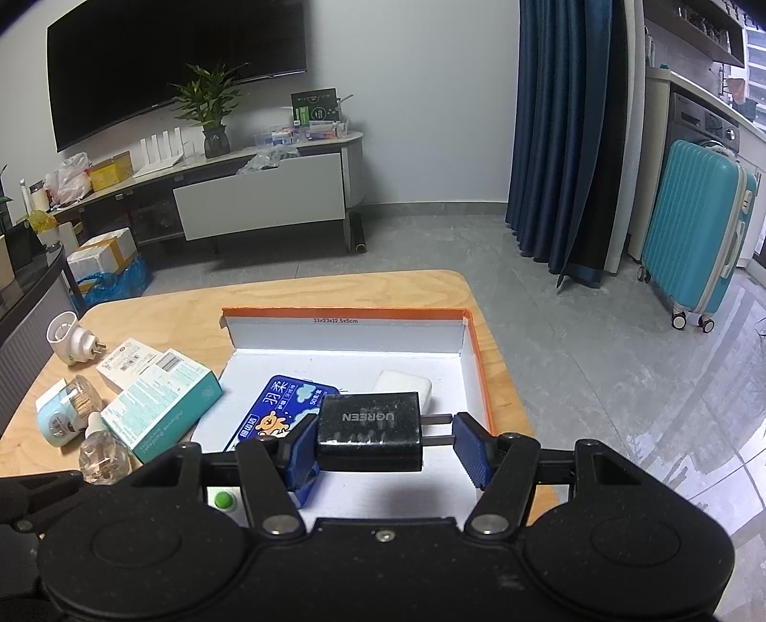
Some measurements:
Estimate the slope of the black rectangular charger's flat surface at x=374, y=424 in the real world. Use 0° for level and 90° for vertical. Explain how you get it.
Normal (right, down, forward): [-0.05, -0.80, -0.59]
Up: [-0.03, -0.81, -0.59]
Result: 1°
